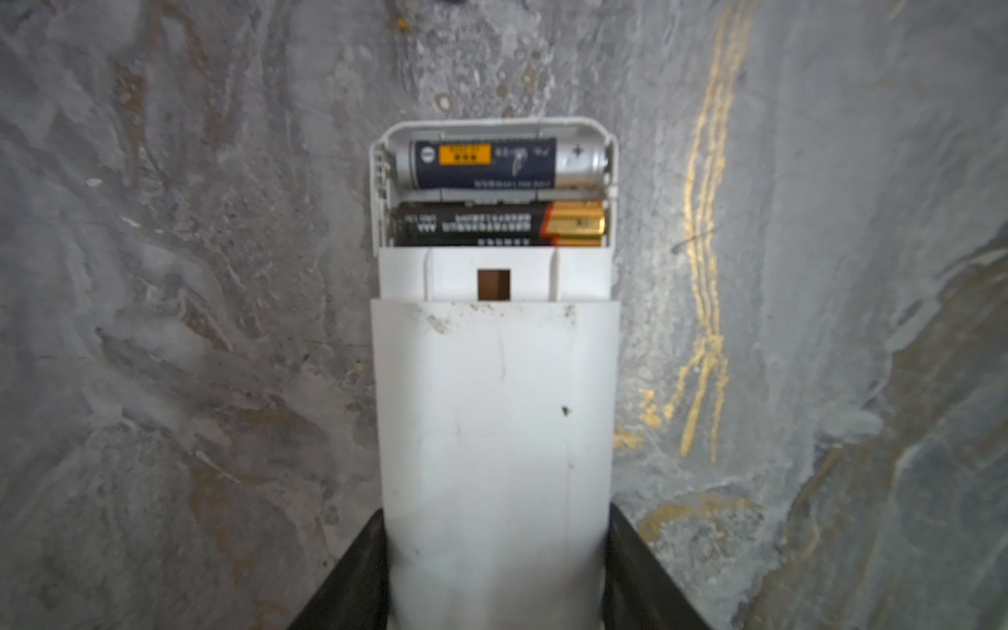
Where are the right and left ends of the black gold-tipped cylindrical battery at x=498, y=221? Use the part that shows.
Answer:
x=606, y=218 and x=392, y=224
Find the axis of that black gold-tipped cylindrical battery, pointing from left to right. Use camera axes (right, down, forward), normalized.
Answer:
(1.00, -0.02, -0.01)
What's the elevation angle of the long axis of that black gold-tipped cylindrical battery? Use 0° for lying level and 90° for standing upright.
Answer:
1 degree
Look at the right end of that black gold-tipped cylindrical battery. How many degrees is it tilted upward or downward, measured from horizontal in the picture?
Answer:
upward by 2 degrees
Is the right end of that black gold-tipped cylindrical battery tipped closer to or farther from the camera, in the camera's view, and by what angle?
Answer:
closer to the camera by 1 degree
